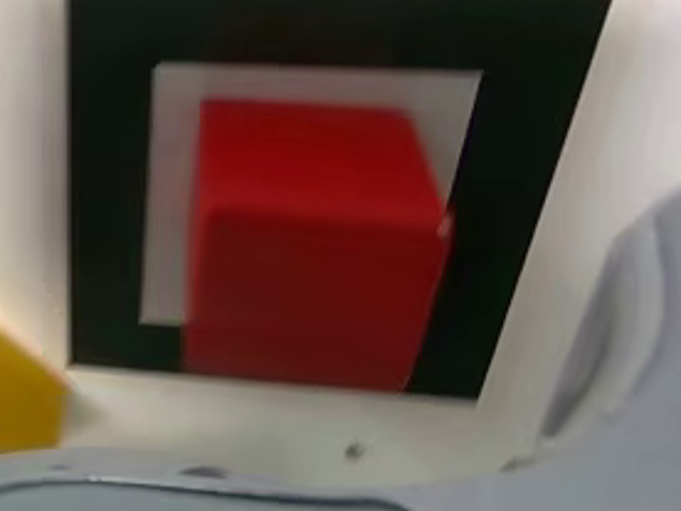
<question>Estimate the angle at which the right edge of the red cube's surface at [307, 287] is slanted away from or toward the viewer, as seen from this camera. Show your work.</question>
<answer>Normal (right, down, forward): x=0.08, y=0.60, z=-0.80
Result: away from the viewer by 4°</answer>
